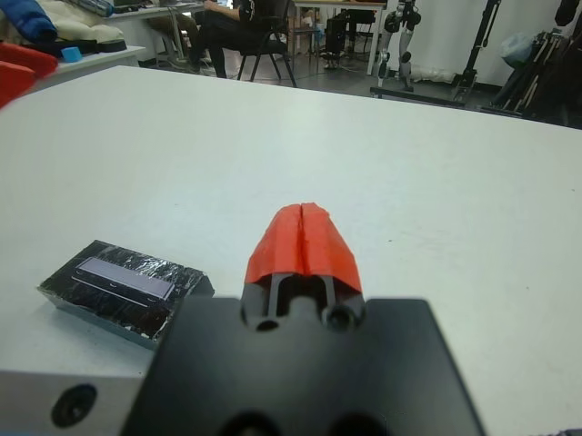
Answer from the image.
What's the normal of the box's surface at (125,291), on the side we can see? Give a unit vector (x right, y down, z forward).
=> x=-0.06, y=-0.70, z=-0.71
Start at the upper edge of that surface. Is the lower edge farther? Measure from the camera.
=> no
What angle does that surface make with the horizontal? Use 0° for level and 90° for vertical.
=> 6 degrees
